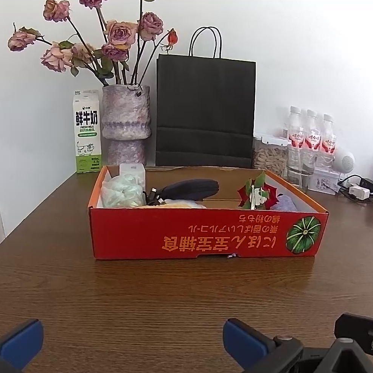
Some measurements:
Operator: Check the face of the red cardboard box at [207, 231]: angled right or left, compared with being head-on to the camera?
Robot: Right.
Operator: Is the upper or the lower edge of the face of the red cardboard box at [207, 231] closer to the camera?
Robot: Upper.
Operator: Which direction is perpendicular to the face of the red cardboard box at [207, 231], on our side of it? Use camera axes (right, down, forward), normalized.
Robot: [0.17, 0.34, -0.92]
